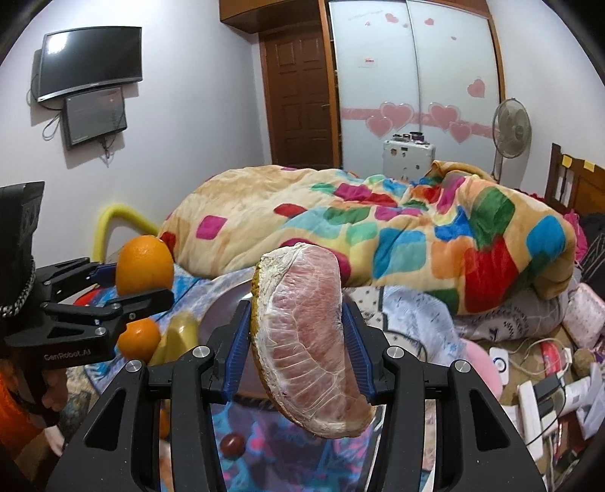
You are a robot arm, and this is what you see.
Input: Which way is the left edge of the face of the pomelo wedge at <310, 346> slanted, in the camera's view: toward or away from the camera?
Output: toward
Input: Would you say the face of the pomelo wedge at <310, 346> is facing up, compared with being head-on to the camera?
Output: yes
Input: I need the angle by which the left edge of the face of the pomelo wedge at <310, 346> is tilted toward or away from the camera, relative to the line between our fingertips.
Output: toward by 19°
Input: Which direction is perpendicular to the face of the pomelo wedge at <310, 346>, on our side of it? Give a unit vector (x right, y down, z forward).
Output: (0.35, -0.54, -0.77)
